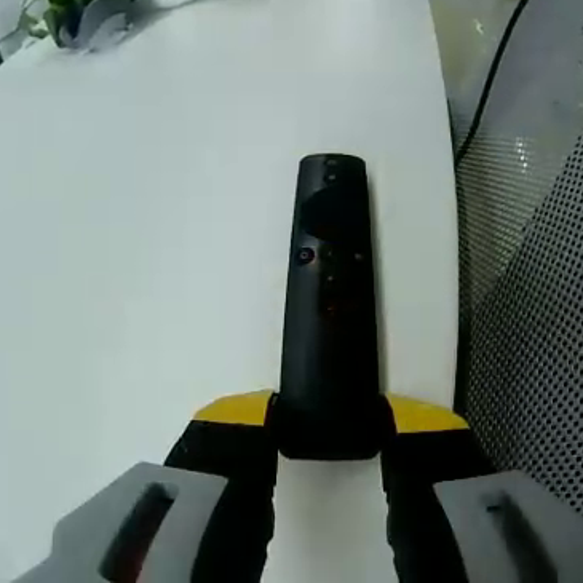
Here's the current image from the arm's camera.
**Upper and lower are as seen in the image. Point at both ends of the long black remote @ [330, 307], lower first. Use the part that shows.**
[328, 459] and [331, 154]

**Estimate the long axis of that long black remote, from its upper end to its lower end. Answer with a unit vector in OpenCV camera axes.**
x=-0.06, y=0.93, z=-0.36

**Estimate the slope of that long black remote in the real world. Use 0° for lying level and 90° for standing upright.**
3°

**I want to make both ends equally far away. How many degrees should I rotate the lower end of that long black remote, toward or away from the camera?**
Turn it away from the camera by 23°

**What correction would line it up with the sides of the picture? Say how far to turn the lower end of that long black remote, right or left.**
Turn it right by 1°

